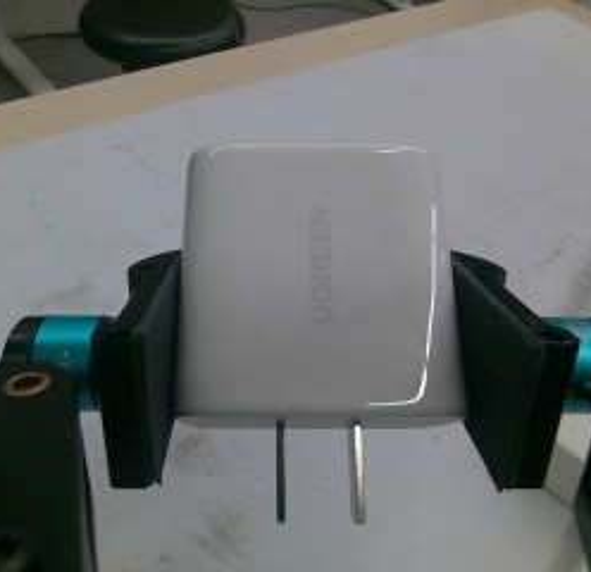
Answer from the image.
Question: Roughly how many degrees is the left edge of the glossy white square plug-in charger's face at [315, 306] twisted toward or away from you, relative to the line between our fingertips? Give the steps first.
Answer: Normal (right, down, forward): (0.02, -0.27, -0.96)
Line between the fingertips: (1.00, 0.00, 0.06)
Result: away from me by 2 degrees

